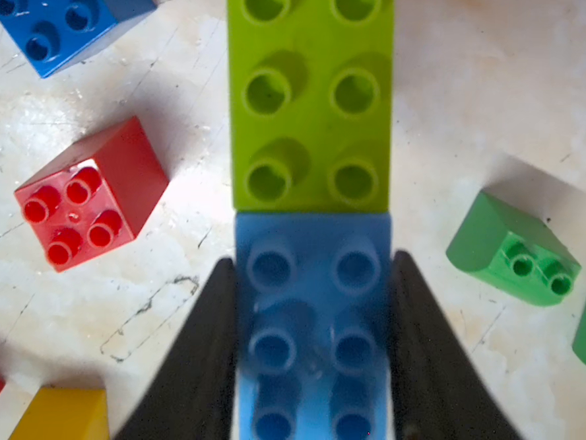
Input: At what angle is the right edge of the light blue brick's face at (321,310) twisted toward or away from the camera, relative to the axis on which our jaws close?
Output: 0 deg.
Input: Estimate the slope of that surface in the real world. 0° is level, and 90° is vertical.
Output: 7 deg.
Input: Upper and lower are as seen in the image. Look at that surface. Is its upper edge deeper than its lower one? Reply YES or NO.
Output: NO
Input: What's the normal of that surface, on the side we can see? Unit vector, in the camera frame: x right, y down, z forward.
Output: [-0.02, 0.40, -0.92]
